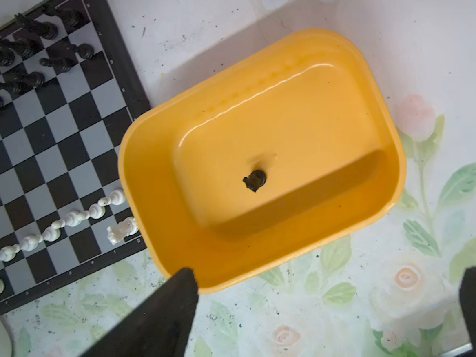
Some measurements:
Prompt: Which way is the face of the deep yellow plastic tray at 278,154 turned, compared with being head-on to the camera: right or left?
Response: Left.

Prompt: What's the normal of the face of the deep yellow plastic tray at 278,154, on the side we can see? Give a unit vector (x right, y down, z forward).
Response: (-0.39, 0.21, -0.90)

